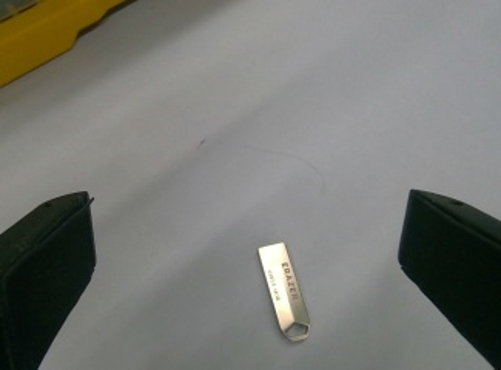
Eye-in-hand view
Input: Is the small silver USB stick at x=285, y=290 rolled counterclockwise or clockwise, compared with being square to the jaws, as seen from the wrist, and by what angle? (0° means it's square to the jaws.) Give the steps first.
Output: Ends: upper x=271, y=245; lower x=300, y=340
Axis, lower to upper (right, down, forward): x=-0.26, y=-0.87, z=0.42
Fingers: x=-0.11, y=-0.30, z=0.95
Result: CCW by 17°.
